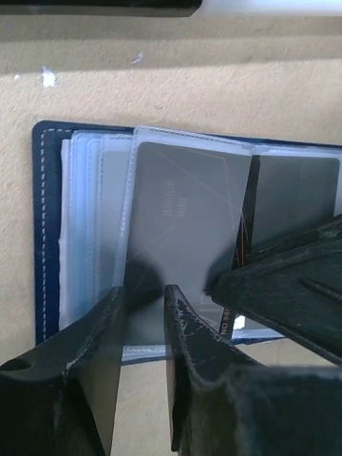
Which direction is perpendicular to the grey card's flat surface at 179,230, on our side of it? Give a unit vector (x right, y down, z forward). [0.34, 0.20, -0.92]
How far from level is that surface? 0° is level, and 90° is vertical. 4°
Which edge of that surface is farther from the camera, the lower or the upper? The lower edge
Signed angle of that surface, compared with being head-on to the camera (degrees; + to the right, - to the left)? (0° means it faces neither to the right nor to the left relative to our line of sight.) 22
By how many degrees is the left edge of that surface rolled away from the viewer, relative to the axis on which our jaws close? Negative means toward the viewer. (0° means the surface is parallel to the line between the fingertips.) -18
